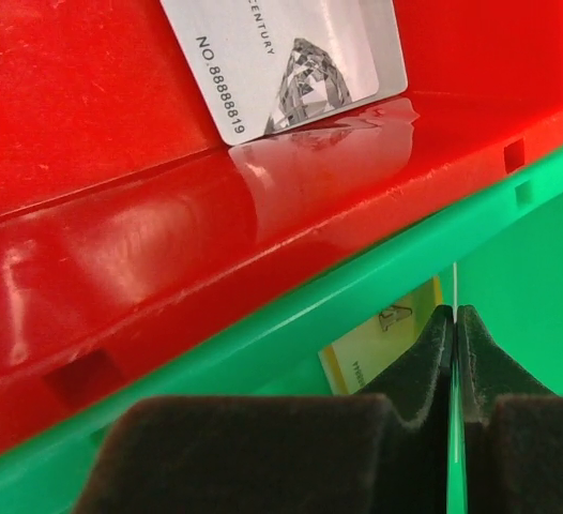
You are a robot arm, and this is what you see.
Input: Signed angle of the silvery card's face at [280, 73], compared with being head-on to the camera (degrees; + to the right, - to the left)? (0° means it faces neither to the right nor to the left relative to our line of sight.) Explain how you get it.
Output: Normal (right, down, forward): (0.40, 0.28, -0.88)
Result: 23
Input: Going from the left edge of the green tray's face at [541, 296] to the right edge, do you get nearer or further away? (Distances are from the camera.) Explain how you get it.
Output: Normal (right, down, forward): (-0.82, 0.48, -0.32)
Result: nearer
